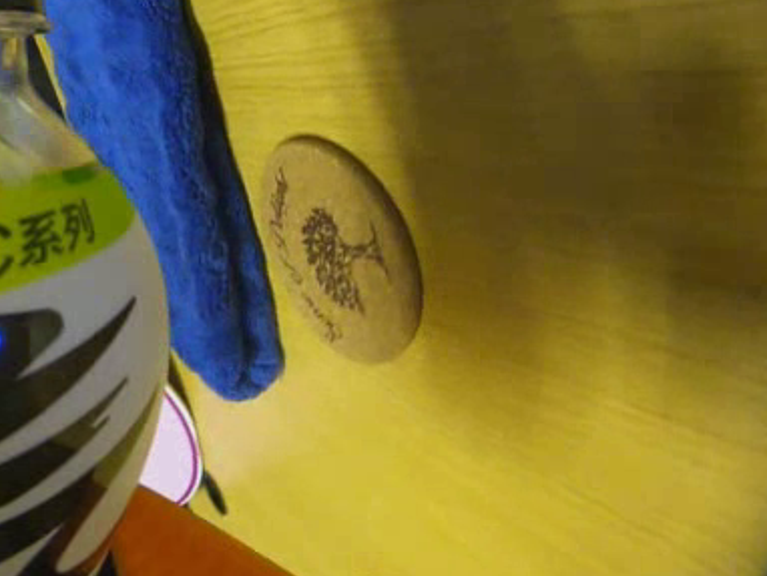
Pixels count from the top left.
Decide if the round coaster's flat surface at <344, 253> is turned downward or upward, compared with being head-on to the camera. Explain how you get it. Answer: Normal (right, down, forward): (-0.73, 0.44, -0.51)
Result: Down
